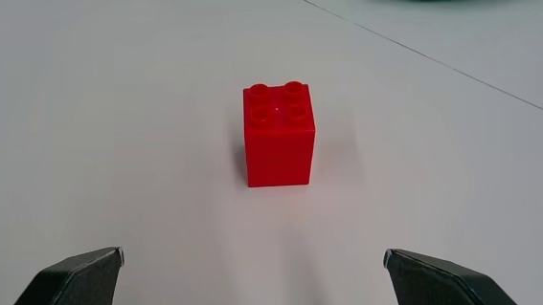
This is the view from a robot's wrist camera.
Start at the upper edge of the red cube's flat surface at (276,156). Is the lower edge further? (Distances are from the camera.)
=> yes
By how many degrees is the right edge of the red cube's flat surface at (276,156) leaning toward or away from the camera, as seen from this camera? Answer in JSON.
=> {"direction": "away", "degrees": 5}
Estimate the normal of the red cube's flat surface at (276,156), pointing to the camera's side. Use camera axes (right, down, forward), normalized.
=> x=0.06, y=0.71, z=-0.70
